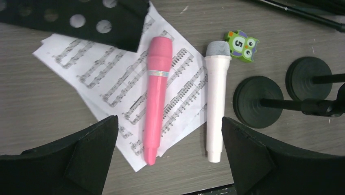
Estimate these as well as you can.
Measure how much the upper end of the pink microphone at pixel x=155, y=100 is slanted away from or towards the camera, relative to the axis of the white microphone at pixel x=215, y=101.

0°

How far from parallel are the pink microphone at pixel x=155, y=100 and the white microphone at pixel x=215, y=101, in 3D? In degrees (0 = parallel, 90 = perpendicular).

5°

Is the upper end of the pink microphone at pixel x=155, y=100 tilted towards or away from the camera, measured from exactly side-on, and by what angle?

Towards the camera by 7°

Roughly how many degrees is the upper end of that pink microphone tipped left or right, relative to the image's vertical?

Right by 6°

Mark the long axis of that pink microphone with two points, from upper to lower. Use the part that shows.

x=162, y=37 and x=149, y=165

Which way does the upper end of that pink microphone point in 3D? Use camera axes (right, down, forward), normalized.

x=0.11, y=-0.99, z=-0.07

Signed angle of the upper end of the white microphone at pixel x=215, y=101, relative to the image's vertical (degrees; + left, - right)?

-2

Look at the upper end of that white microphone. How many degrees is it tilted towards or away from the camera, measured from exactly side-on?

Towards the camera by 7°

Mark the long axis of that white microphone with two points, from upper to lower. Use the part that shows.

x=218, y=41 and x=213, y=162

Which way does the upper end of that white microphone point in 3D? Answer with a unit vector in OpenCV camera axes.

x=0.02, y=-1.00, z=-0.09

